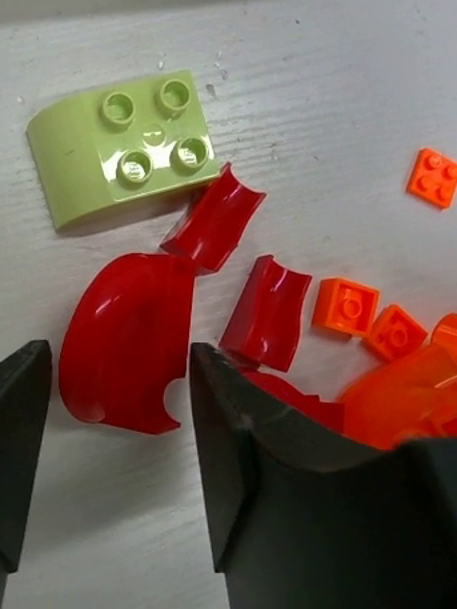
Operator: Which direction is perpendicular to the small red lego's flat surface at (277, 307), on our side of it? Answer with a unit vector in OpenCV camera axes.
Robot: (0.40, -0.29, -0.87)
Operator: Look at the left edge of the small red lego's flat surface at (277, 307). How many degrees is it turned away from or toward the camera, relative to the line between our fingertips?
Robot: 15° toward.
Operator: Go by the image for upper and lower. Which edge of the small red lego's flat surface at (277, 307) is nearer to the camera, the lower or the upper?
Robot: Lower.
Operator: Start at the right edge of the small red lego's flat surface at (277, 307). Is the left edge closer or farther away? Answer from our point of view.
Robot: Closer.
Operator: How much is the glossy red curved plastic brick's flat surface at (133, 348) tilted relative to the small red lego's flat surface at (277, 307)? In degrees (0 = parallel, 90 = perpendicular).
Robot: 20°.
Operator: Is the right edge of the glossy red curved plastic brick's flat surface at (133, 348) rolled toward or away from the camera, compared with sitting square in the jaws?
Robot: Away.
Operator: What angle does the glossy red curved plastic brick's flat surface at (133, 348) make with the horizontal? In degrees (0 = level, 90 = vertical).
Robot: 9°.
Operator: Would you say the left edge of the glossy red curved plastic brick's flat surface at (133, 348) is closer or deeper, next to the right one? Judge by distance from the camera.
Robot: Closer.
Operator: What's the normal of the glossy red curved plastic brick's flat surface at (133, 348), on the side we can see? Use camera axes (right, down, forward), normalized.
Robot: (0.47, 0.04, -0.88)
